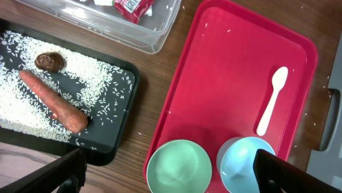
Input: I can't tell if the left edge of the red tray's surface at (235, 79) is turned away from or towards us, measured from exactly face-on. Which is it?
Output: towards us
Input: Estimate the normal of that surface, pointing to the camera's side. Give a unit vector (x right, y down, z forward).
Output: x=0.16, y=0.01, z=-0.99
